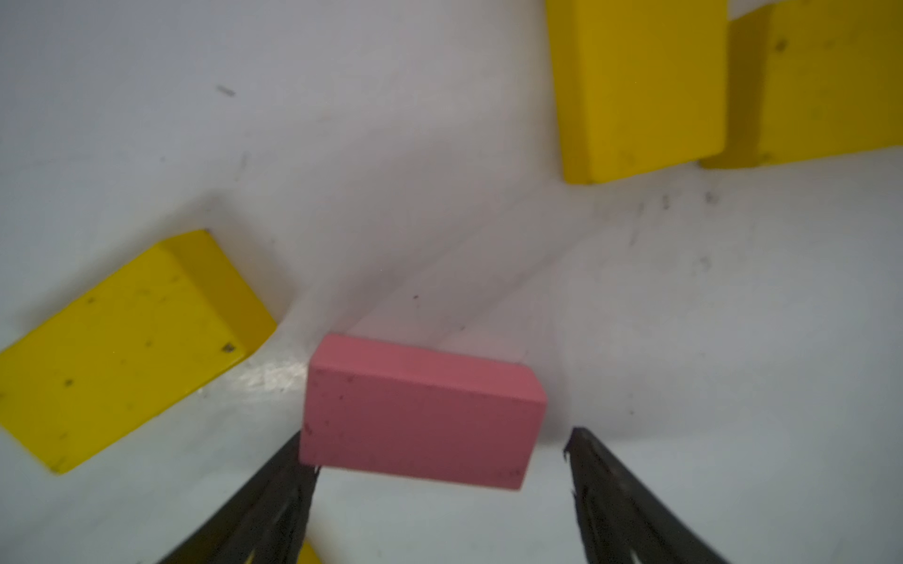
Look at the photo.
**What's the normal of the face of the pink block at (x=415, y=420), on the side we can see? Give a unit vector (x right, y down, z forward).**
(0.10, 0.23, -0.97)

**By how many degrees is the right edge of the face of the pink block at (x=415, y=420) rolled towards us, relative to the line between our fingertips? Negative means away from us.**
-4

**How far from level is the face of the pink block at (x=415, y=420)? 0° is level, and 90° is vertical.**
4 degrees

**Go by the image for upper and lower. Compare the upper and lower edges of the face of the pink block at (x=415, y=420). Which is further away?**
lower

